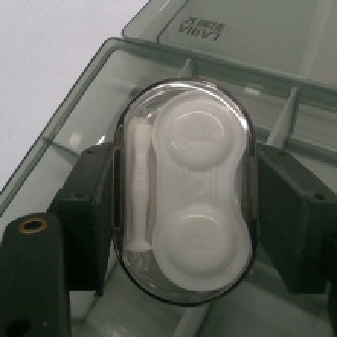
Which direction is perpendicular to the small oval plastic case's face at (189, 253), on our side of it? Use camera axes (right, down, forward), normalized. x=0.04, y=-0.15, z=-0.99
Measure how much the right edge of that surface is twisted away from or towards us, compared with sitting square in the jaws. 1° towards.
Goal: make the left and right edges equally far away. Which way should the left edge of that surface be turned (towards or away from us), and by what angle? Turn it 6° away from us.
